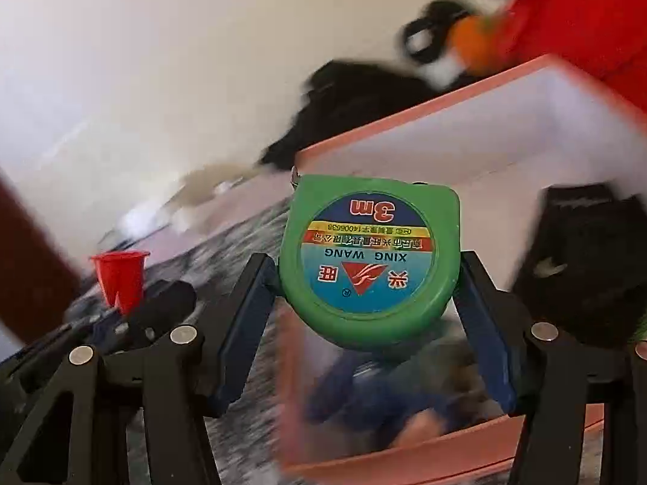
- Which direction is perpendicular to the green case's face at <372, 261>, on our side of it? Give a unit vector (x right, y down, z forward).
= x=-0.17, y=-0.41, z=-0.90
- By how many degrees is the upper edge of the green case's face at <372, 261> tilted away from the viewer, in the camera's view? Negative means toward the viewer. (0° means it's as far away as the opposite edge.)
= 21
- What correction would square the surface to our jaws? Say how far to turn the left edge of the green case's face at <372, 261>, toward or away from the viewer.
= Turn it 5 degrees toward the viewer.
